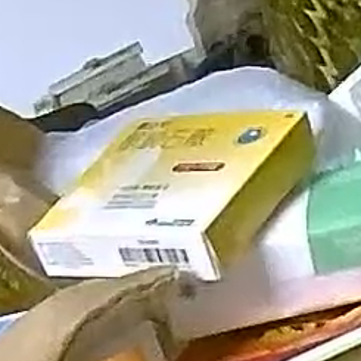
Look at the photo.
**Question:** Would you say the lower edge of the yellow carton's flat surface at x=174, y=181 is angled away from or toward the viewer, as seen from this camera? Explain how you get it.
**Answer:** Normal (right, down, forward): [-0.34, -0.82, -0.47]
Result: Toward the viewer

